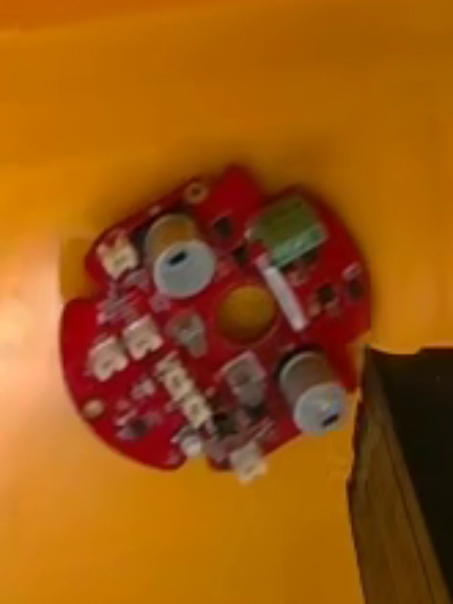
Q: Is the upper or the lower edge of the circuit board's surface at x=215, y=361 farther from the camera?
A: Lower.
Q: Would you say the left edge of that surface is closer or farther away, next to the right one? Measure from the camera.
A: Closer.
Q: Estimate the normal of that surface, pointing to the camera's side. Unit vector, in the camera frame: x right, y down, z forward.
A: [0.29, 0.53, -0.80]
